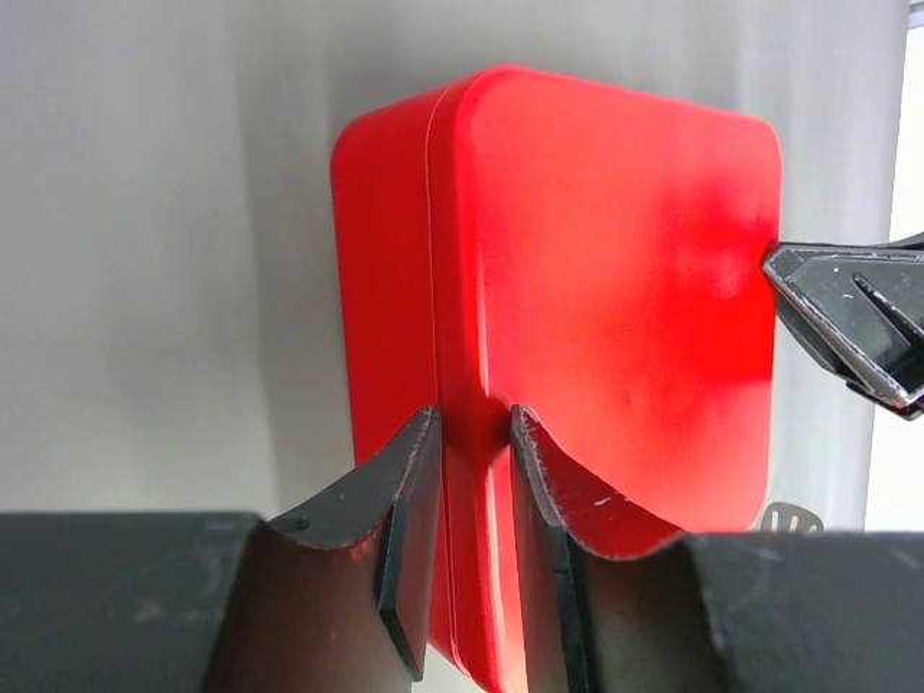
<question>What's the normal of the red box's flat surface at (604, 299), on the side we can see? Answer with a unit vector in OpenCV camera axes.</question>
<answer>[0.63, 0.08, -0.77]</answer>
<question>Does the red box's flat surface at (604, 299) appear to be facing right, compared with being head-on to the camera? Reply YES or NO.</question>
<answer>YES</answer>
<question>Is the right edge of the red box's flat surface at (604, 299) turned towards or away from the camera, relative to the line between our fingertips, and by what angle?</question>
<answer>41° away</answer>
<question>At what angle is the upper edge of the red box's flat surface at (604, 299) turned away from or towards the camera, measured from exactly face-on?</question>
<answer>2° towards</answer>
